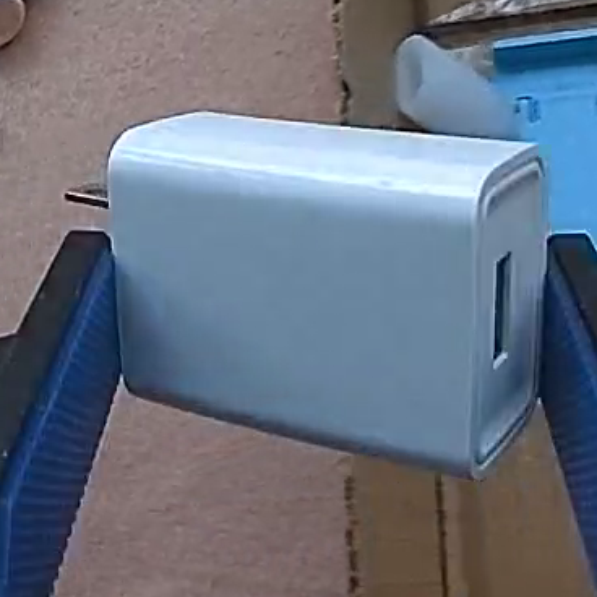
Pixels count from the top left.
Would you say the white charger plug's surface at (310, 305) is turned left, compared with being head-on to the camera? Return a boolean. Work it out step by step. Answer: Normal (right, down, forward): [-0.42, 0.26, -0.87]
Result: true
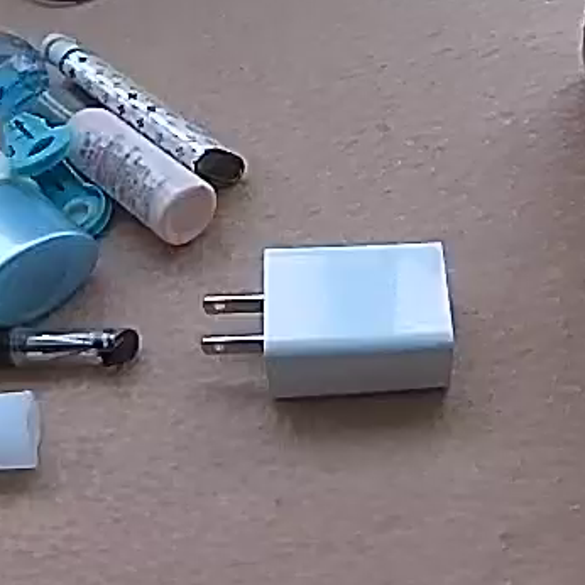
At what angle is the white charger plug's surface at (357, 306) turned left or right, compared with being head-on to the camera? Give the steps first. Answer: Normal (right, down, forward): [-0.06, -0.59, -0.81]
Result: 1° left
